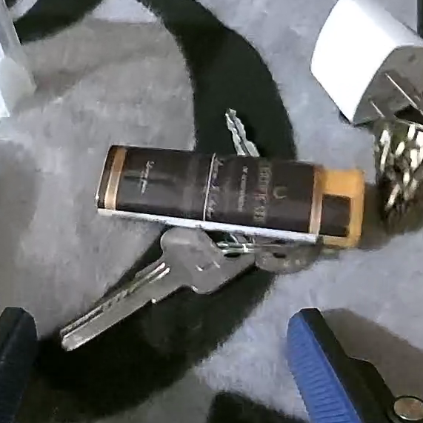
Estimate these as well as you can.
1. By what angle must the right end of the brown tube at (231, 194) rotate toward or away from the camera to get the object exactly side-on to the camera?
turn it 7° away from the camera
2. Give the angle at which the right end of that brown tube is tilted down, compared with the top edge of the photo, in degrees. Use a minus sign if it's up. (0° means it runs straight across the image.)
6
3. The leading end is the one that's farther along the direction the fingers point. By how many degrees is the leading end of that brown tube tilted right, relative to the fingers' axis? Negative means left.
-73
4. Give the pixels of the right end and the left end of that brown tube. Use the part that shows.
(364, 208) and (98, 181)
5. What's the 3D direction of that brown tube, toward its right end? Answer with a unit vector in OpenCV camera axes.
x=0.98, y=0.11, z=-0.15
